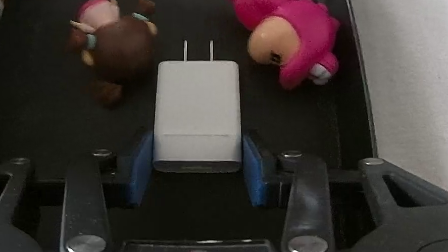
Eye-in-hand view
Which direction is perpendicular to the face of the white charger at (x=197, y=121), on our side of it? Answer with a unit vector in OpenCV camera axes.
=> x=0.04, y=-0.33, z=-0.94
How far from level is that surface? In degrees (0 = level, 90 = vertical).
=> 4 degrees
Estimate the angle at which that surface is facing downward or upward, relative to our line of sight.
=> Upward by 20 degrees
